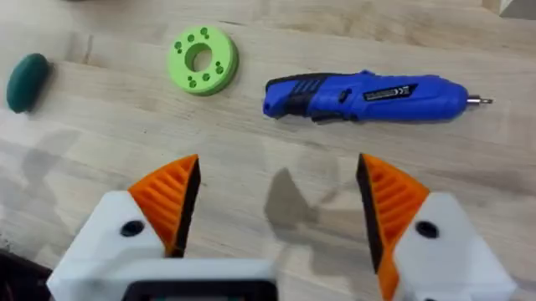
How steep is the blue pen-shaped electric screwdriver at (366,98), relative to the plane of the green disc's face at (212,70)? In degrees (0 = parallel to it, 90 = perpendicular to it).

2°

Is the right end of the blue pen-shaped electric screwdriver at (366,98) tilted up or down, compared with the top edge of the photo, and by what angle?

1° down

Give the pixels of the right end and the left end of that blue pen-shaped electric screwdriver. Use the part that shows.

(492,100) and (263,96)

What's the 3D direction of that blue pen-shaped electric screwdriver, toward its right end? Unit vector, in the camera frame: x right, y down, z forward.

[0.96, 0.07, -0.28]

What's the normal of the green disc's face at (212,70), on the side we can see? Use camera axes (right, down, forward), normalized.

[-0.24, -0.10, -0.97]

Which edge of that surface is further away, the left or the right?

the left edge

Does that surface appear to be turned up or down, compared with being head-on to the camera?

up

